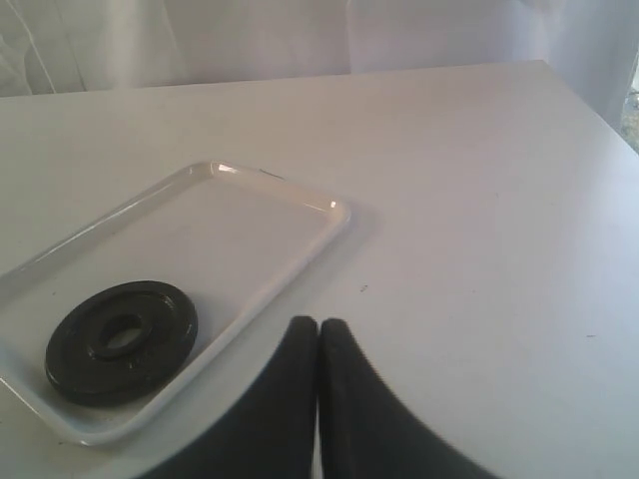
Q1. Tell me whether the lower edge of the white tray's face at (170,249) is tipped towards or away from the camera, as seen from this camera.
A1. Towards.

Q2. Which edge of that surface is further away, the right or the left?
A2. Left.

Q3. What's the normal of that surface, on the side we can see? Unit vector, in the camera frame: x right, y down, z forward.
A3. x=-0.11, y=-0.78, z=-0.62

